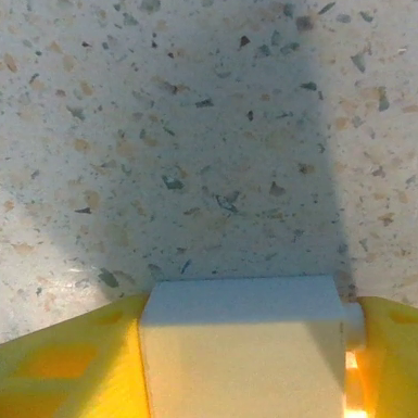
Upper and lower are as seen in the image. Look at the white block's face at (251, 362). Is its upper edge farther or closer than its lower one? Closer
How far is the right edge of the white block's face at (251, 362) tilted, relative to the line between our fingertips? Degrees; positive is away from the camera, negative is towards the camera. 0
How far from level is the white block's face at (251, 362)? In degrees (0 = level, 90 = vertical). 3°
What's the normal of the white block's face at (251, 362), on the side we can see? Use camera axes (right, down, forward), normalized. x=-0.10, y=0.29, z=-0.95
